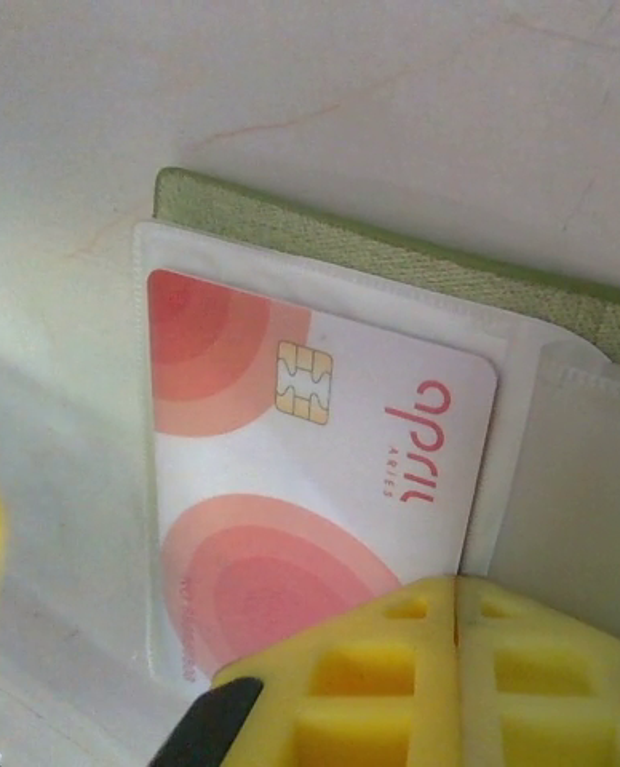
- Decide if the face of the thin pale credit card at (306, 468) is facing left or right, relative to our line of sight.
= Left
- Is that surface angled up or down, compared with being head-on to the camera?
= Down
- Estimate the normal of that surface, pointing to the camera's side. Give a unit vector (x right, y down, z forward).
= [-0.60, 0.32, -0.73]
